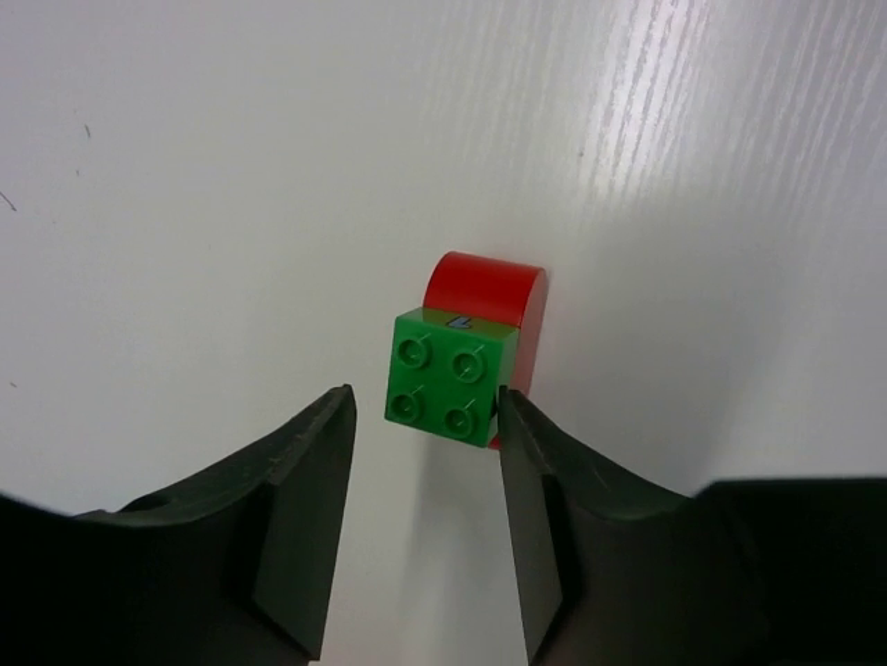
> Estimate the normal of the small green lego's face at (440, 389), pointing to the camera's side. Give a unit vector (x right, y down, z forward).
[-0.24, 0.18, -0.95]
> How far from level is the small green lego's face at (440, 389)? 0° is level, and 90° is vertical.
6 deg.
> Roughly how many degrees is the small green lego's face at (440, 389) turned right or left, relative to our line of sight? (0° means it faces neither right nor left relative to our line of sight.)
15 deg left.
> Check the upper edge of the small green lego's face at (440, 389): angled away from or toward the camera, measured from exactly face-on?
Toward.
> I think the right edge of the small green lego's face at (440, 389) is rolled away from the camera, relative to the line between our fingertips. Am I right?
No.
